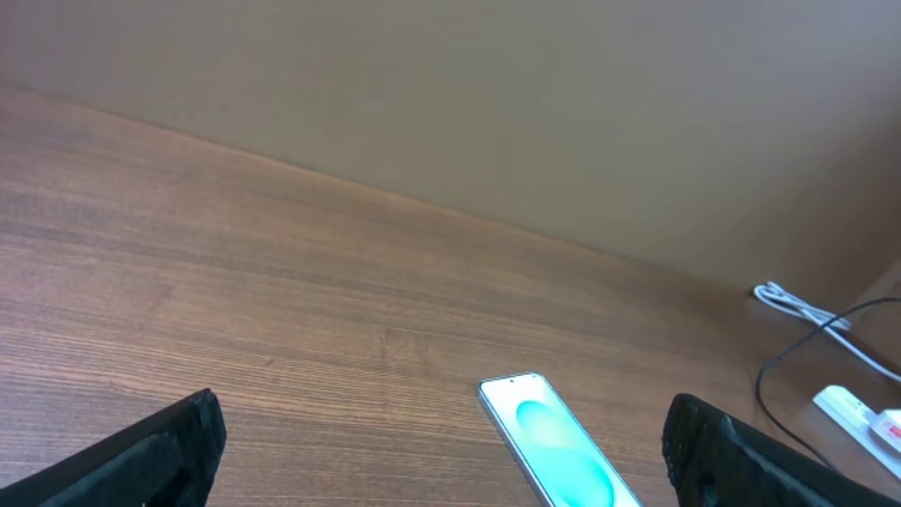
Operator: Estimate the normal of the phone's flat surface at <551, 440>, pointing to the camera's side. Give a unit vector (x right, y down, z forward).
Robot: (0.34, -0.81, -0.48)
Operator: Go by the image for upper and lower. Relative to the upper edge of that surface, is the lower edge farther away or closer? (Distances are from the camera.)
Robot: Closer.
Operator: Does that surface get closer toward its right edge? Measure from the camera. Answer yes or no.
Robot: No.
